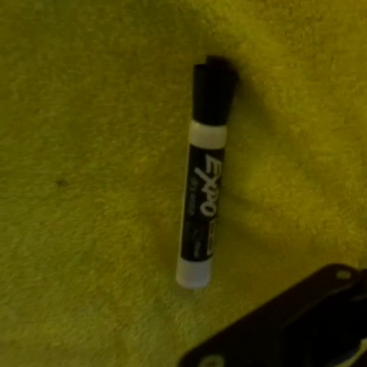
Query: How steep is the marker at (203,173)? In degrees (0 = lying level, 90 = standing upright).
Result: 9 degrees
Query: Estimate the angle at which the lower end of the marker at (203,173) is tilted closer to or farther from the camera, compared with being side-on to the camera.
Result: 20 degrees farther
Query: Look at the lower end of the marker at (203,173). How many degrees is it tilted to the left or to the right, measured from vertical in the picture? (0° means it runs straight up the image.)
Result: 6 degrees left
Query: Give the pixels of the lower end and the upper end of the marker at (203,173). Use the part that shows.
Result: (192,288) and (215,56)
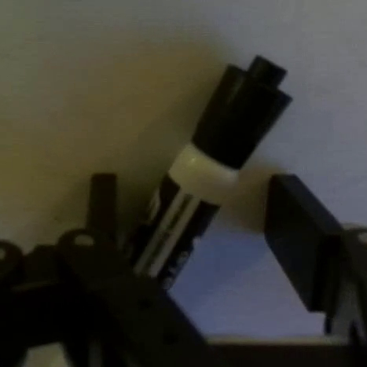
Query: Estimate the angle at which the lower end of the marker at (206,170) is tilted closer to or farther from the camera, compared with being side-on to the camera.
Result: 14 degrees farther
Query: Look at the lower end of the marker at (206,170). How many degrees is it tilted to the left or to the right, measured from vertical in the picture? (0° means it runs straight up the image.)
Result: 30 degrees left
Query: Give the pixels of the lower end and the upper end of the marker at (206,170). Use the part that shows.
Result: (144,277) and (269,61)
